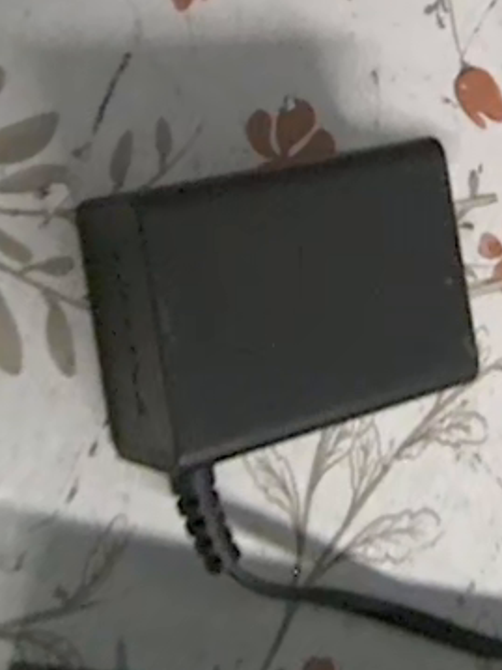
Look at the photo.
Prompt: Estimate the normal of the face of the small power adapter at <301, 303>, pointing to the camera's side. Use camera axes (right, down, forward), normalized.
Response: x=0.42, y=0.03, z=-0.91

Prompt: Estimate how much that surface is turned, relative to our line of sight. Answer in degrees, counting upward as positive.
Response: 0

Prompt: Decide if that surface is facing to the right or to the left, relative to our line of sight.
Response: right

